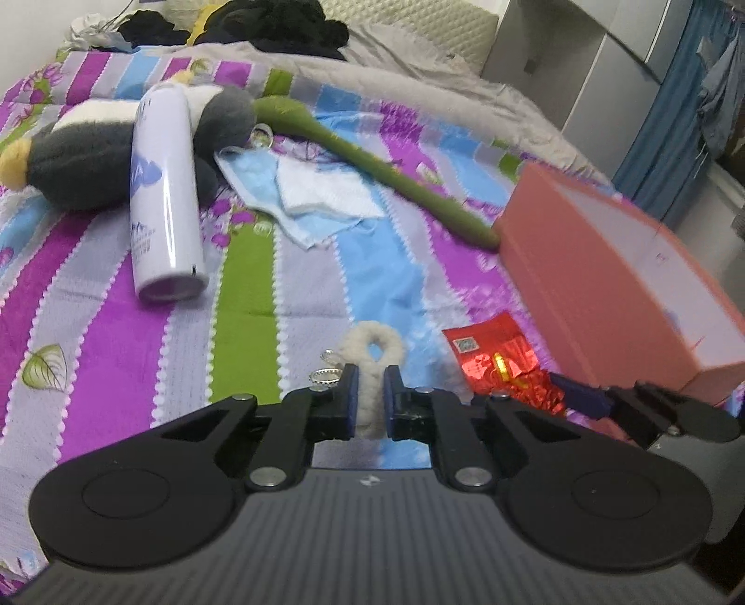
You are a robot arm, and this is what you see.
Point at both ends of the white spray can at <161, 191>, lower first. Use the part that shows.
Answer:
<172, 300> and <164, 82>
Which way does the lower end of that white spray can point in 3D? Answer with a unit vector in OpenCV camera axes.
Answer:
(0.32, 0.93, -0.19)
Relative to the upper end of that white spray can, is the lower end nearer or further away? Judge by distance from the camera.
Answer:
Nearer.
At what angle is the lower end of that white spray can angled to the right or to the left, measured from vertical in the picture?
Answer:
Right by 2 degrees.
